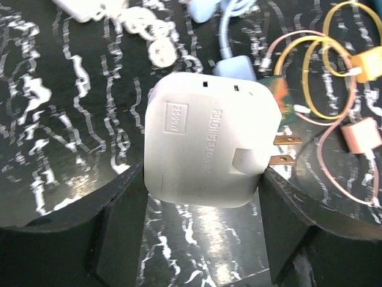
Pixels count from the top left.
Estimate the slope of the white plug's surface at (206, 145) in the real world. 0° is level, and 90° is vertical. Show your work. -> Normal (right, down, forward): (-0.04, 0.61, -0.79)
Up: (0.17, -0.04, -0.99)
Result: 42°
